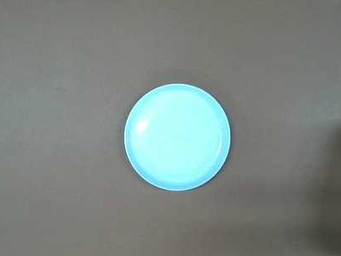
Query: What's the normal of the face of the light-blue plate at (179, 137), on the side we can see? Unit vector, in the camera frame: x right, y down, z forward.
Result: [-0.01, -0.04, -1.00]
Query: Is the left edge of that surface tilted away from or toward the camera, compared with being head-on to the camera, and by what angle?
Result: 1° toward
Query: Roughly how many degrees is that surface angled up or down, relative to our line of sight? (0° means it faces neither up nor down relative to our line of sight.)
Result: 1° up
